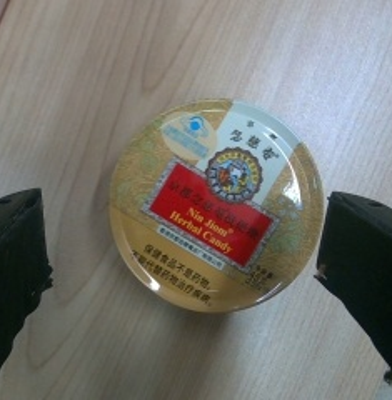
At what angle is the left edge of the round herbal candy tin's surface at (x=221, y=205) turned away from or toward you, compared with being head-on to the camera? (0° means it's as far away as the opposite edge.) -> 9° toward.
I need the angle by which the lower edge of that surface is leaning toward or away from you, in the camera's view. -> 1° away.
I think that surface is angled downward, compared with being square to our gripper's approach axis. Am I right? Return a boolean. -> False
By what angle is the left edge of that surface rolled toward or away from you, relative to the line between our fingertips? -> 2° away.
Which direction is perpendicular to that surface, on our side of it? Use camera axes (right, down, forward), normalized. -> x=0.09, y=0.00, z=-1.00
